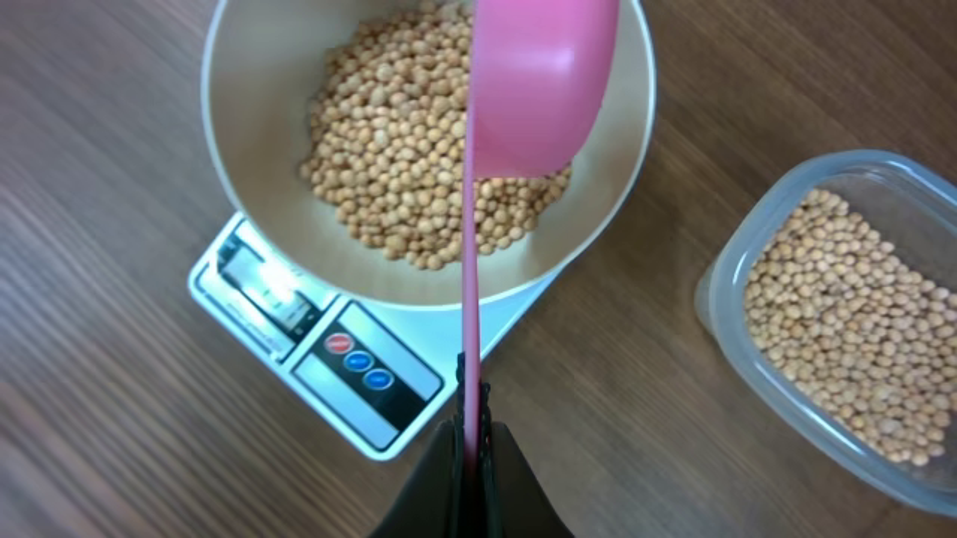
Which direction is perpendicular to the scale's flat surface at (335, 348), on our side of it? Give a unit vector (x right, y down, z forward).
(-0.08, 0.06, -0.99)

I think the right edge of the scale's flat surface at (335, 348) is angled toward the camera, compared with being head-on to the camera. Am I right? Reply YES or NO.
YES

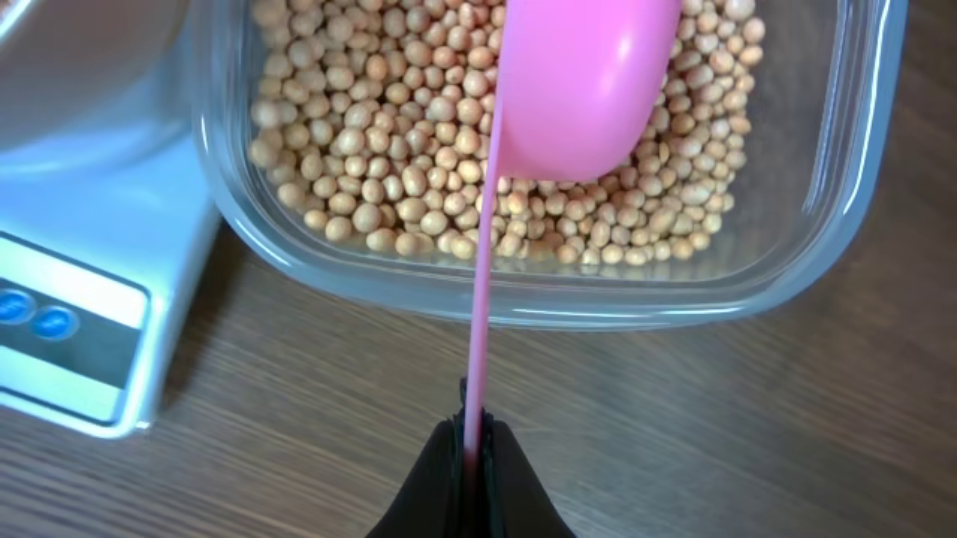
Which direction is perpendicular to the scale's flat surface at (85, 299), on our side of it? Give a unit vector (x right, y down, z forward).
(0.04, 0.22, -0.97)

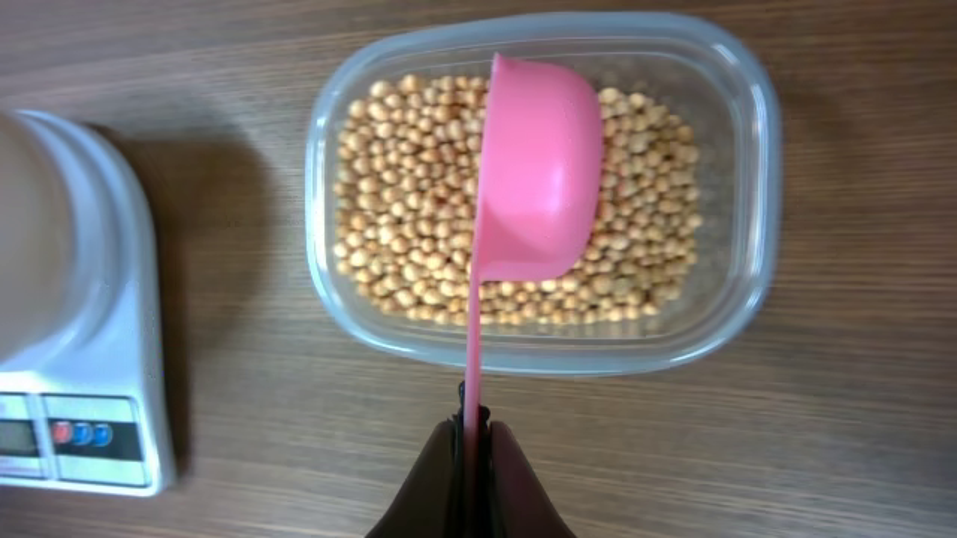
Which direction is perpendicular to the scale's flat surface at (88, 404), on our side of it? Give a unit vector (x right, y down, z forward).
(-0.19, 0.16, -0.97)

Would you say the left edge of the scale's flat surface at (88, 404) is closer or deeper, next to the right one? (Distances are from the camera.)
deeper

